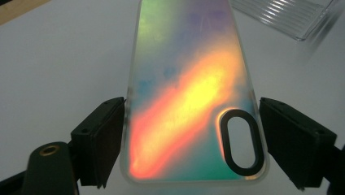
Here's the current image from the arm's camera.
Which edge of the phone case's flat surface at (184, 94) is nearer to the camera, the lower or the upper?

Lower

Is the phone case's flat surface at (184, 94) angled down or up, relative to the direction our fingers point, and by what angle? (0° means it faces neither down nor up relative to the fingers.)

45° up

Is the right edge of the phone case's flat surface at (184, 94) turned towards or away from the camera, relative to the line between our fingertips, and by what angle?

1° towards

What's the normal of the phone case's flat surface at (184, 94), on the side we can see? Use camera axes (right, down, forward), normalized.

(-0.02, -0.46, -0.89)

